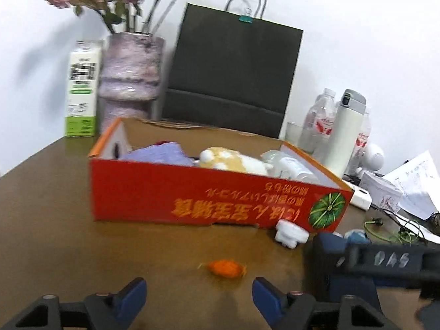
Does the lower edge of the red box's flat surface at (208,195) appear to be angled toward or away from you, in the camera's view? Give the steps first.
Normal (right, down, forward): [0.23, 0.43, -0.87]
Result: away
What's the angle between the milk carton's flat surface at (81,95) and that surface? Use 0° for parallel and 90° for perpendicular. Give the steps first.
Normal (right, down, forward): [0.28, 0.34, -0.90]
Other normal: [0.23, 0.43, -0.87]
Result: 6°
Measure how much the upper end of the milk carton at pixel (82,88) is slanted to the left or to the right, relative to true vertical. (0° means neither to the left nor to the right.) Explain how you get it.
Ends: upper (87,41); lower (79,136)
Axis, lower to upper (right, down, forward): [0.20, -0.93, -0.29]
Up: [0.21, -0.92, -0.32]
Result: 0°
